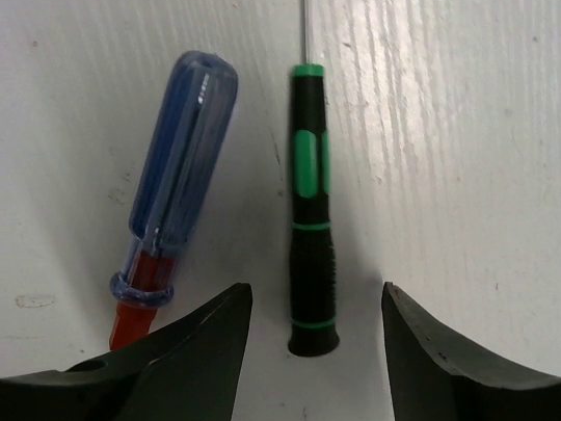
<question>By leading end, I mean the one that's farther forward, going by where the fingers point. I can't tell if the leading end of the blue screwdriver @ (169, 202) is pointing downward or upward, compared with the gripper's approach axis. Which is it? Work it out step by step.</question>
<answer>Ends: upper (214, 54); lower (125, 352)
Axis, lower to upper (right, down, forward): x=0.35, y=-0.91, z=-0.21
Fingers: x=0.09, y=-0.71, z=0.69
Result: up</answer>
